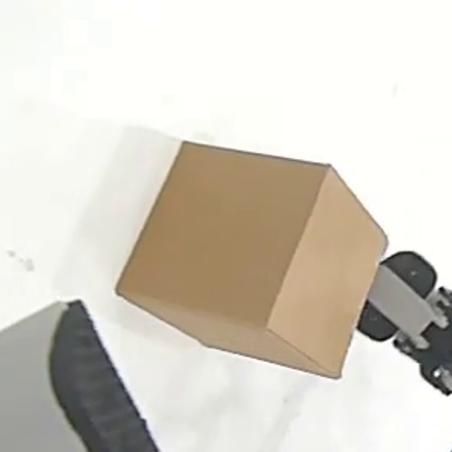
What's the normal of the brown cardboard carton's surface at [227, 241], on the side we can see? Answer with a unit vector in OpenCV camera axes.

(-0.45, -0.39, -0.80)

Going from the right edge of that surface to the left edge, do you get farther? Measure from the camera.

yes

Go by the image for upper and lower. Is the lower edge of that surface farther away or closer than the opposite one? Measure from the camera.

closer

